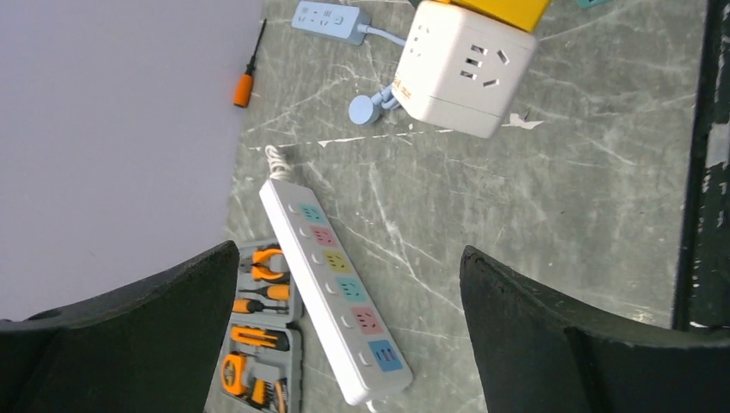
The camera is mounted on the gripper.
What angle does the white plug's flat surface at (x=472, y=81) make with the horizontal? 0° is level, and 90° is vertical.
68°.

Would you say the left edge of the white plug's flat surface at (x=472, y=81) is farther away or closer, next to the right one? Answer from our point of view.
Closer.

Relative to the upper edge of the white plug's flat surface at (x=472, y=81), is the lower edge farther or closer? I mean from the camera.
Farther.

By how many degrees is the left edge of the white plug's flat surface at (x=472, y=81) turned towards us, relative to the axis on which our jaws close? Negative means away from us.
12

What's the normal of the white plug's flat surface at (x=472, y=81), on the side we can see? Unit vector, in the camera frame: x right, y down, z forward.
(0.19, 0.52, -0.83)

